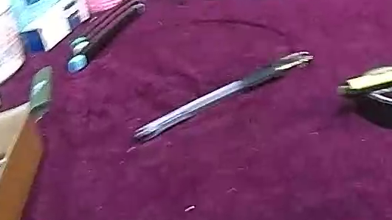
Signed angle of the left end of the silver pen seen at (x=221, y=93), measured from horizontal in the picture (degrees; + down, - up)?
25
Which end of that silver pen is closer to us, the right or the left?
Left
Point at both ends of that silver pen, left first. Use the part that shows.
(x=134, y=139) and (x=312, y=55)
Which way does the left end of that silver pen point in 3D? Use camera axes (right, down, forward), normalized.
(-0.85, 0.40, -0.34)
